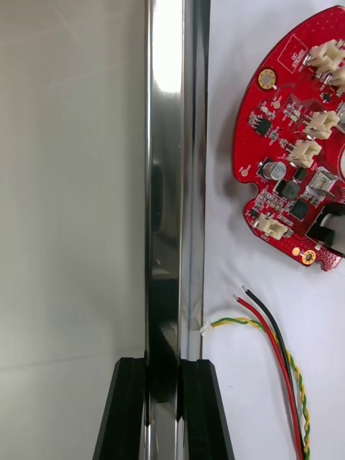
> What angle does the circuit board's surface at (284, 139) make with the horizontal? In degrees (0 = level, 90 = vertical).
8°
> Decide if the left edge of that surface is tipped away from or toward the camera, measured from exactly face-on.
toward the camera
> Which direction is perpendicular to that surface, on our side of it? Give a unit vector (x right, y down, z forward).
x=0.16, y=0.24, z=-0.96
